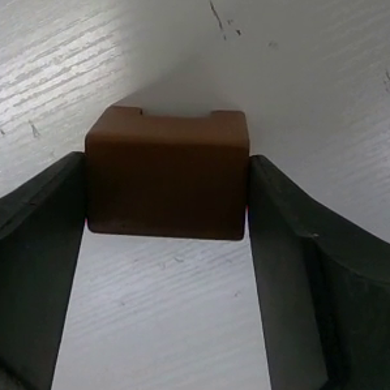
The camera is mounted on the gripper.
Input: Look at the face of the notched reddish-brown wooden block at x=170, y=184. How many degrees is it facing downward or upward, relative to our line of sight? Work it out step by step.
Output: Normal (right, down, forward): x=0.00, y=0.42, z=-0.91
Result: 24 degrees down
